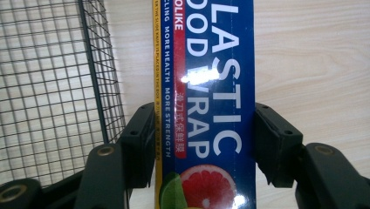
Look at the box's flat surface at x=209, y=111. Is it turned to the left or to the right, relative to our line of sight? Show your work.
Normal (right, down, forward): x=0.16, y=-0.09, z=-0.98
Result: Right
